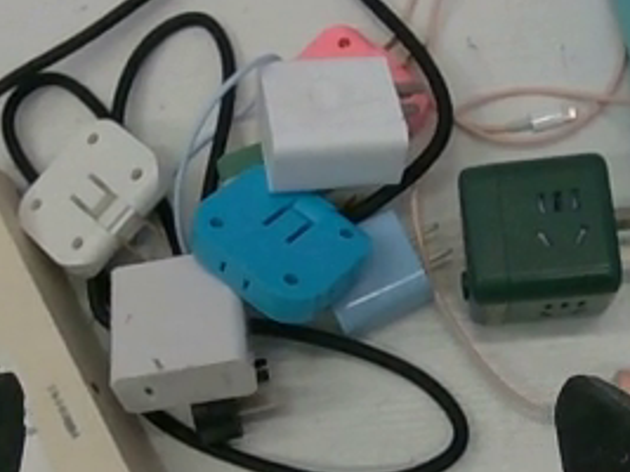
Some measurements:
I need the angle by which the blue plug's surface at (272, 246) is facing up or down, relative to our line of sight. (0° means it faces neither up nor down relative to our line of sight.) up by 41°
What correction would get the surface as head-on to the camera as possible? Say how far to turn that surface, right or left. turn it left by 5°
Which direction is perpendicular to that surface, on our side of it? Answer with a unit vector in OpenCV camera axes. x=0.11, y=-0.66, z=-0.75
